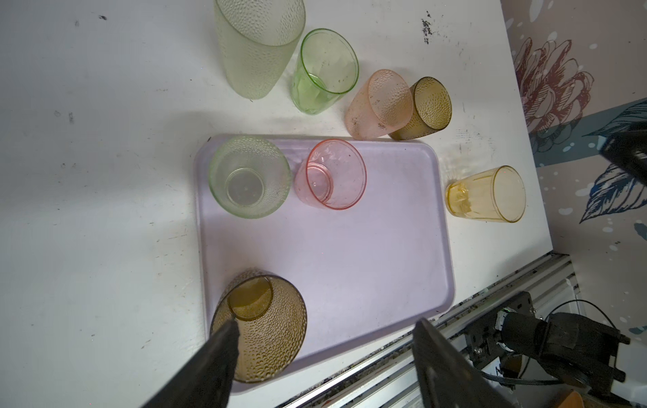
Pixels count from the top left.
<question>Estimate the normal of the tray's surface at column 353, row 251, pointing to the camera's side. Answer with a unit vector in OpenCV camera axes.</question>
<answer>[0.39, -0.08, -0.92]</answer>
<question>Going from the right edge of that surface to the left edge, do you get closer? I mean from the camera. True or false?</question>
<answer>true</answer>
